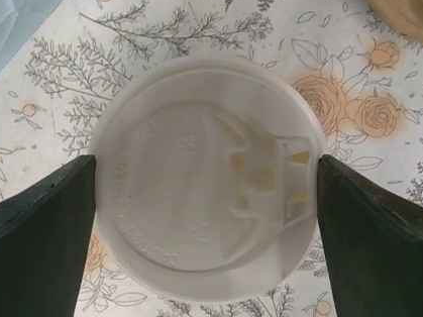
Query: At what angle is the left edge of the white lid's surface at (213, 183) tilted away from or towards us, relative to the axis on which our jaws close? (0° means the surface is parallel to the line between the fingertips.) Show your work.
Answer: Normal (right, down, forward): x=0.01, y=0.17, z=-0.99
Line between the fingertips: x=1.00, y=-0.01, z=0.00
Result: 1° towards us
